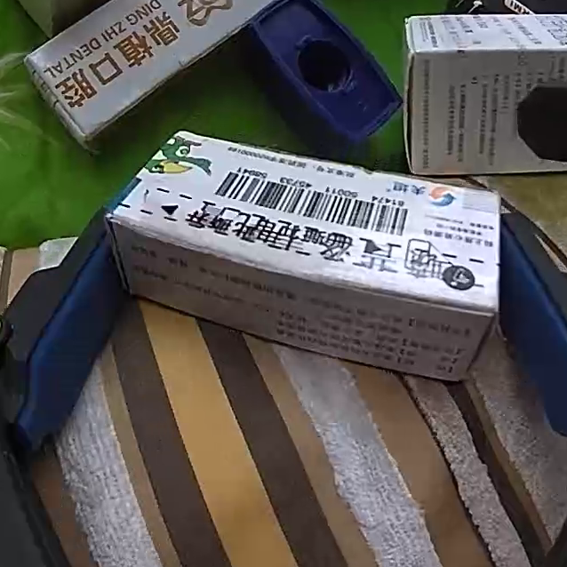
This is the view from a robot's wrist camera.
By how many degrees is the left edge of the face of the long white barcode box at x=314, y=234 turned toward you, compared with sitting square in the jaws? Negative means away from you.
2
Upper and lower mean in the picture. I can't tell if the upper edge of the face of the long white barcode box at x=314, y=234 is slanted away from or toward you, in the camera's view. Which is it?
away from me
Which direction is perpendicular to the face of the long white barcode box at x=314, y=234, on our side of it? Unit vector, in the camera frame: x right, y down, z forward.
x=0.02, y=-0.61, z=-0.79
